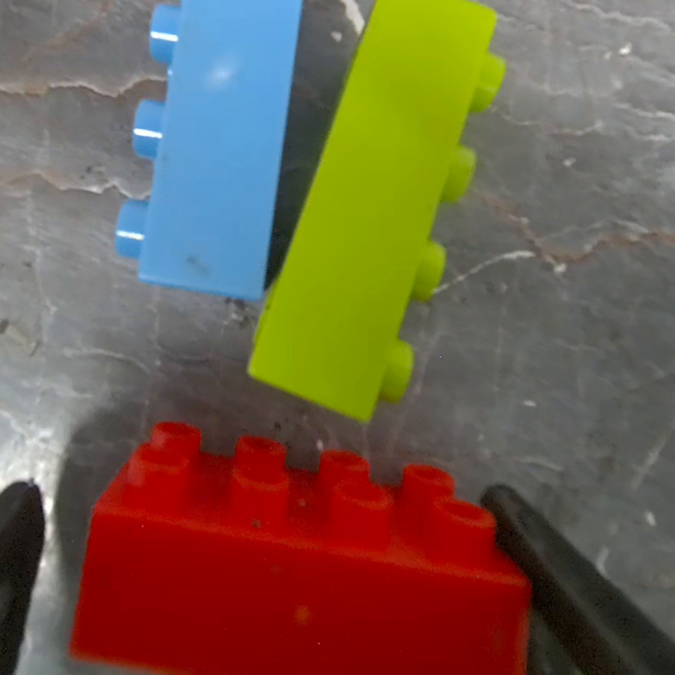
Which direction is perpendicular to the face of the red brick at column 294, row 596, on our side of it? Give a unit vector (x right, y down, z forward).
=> [0.14, 0.12, -0.98]
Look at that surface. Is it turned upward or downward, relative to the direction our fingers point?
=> upward
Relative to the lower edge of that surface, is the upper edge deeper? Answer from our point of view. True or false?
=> false
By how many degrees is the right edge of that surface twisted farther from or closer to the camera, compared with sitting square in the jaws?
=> 1 degree closer to the camera
